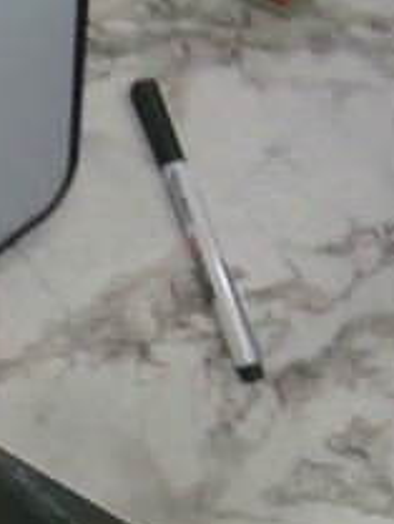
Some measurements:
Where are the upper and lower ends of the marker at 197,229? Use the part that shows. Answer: 139,80 and 255,380
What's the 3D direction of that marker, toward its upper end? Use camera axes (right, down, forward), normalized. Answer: [-0.33, -0.93, 0.16]
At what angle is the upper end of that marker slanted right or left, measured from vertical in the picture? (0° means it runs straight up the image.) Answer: 21 degrees left.
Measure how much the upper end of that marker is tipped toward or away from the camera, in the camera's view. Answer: 11 degrees away from the camera.
